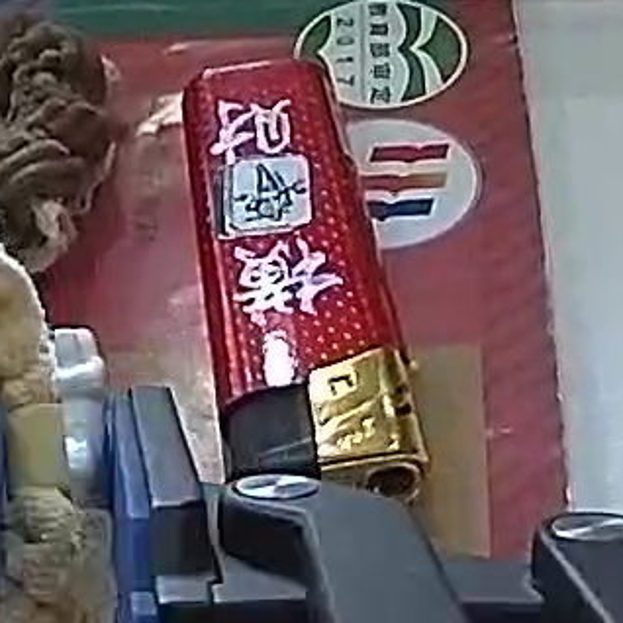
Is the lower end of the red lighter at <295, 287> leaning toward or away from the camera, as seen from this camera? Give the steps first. Ends: lower <348, 512>; upper <239, 63>
Axis, upper to lower (right, down, forward): [0.18, 0.73, -0.66]
Result: toward
